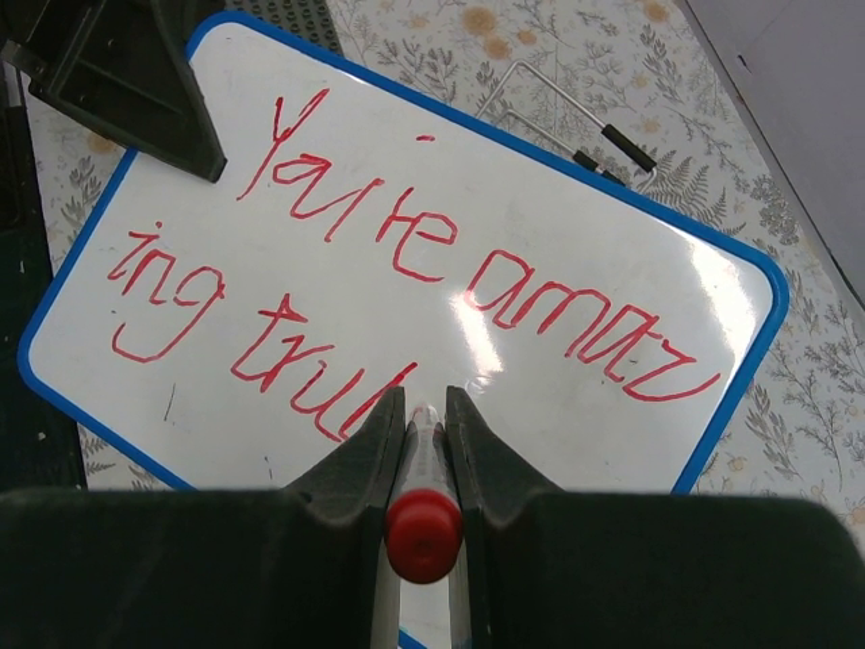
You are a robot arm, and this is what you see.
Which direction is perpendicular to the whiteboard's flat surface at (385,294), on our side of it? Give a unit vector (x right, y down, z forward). (-0.13, -0.10, -0.99)
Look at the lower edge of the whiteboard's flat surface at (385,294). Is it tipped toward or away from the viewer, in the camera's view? Toward
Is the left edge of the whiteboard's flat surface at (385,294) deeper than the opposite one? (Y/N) Y
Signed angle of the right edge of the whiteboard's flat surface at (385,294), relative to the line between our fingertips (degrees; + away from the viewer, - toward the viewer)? -7
